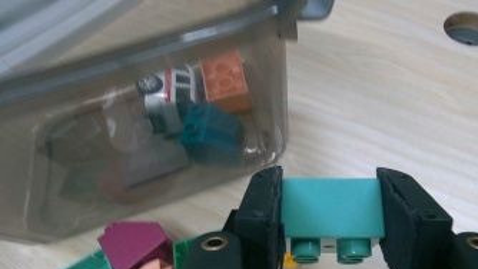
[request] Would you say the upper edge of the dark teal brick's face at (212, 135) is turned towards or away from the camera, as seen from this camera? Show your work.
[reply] Normal (right, down, forward): x=0.26, y=0.79, z=-0.55
Result: towards
